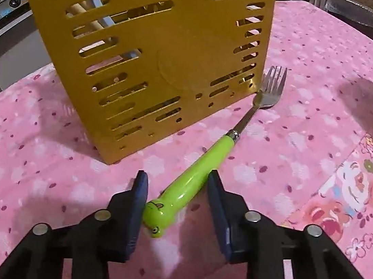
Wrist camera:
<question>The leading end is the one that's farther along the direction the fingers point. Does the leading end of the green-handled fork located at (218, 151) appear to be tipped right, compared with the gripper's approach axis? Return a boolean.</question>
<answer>true</answer>
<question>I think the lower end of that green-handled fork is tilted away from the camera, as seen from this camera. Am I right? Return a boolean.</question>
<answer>false</answer>
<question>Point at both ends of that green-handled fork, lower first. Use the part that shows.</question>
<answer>(143, 228) and (287, 69)</answer>
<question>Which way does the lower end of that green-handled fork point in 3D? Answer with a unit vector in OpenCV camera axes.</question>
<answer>(-0.63, 0.57, -0.52)</answer>
